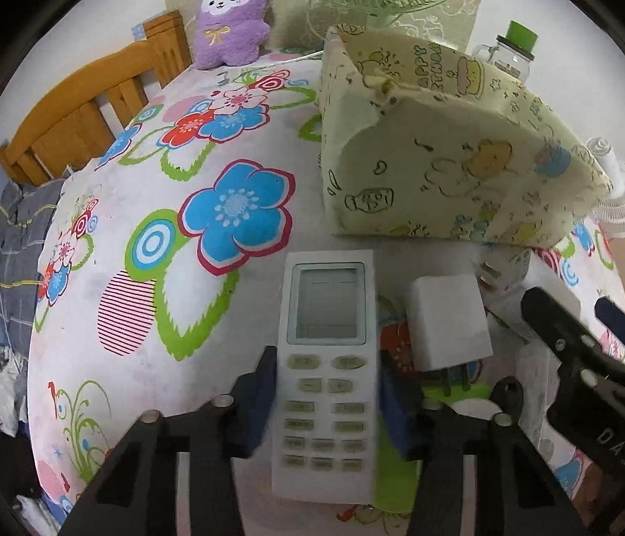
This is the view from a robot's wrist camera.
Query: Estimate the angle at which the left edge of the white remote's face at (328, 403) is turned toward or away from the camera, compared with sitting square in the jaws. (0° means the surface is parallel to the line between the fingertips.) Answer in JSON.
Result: {"direction": "away", "degrees": 7}
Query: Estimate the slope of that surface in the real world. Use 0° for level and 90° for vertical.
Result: 10°.
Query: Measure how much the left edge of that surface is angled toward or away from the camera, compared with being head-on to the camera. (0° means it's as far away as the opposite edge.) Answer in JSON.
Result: {"direction": "away", "degrees": 6}
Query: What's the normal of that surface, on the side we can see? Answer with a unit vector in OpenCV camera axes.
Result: [-0.16, -0.46, -0.87]
